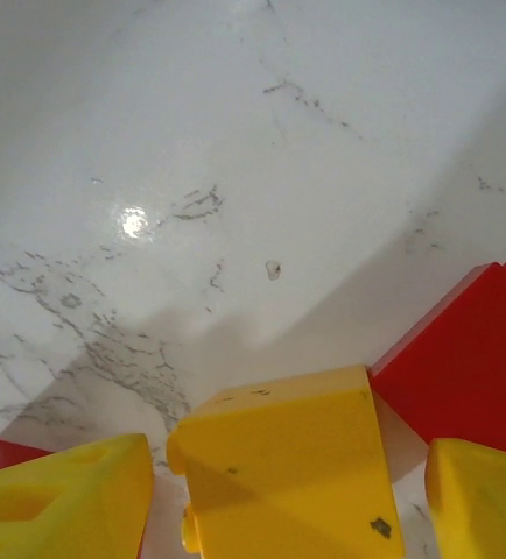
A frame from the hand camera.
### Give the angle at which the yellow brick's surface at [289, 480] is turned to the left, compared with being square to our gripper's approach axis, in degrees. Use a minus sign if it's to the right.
8

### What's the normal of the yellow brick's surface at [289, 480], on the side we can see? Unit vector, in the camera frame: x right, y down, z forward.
(-0.20, -0.06, -0.98)

